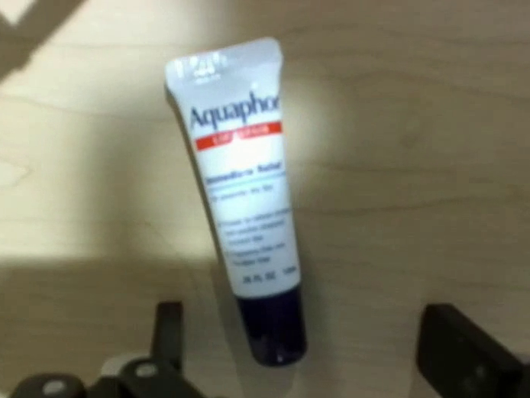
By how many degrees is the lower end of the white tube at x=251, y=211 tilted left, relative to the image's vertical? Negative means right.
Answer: -13
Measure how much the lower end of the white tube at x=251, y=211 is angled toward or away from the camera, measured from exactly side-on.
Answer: away from the camera by 7°
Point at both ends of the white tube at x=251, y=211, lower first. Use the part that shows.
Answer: x=286, y=364 and x=213, y=49
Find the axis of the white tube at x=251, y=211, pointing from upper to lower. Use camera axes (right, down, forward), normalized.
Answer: (0.23, 0.97, 0.10)
